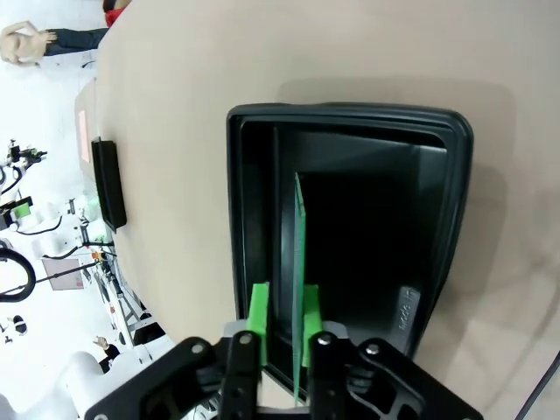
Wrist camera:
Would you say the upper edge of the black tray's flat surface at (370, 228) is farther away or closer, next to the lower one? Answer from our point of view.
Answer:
closer
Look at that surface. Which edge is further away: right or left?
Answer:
left
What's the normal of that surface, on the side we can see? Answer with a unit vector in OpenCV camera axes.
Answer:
x=-0.73, y=0.21, z=-0.65
